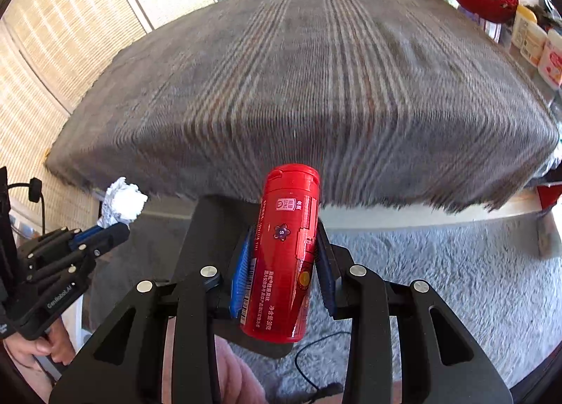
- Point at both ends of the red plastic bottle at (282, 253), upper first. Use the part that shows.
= (293, 163) and (270, 341)
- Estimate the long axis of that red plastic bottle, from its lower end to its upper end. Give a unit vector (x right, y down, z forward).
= x=0.12, y=-0.93, z=0.35
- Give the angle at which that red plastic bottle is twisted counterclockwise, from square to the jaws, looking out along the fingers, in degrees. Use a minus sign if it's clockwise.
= -9
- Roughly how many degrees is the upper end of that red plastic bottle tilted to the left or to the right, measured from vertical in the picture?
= Right by 7°
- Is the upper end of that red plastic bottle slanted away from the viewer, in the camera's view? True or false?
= True
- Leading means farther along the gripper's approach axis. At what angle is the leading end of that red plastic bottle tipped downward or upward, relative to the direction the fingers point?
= Up by 48°
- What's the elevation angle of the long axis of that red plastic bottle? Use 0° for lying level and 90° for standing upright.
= 0°
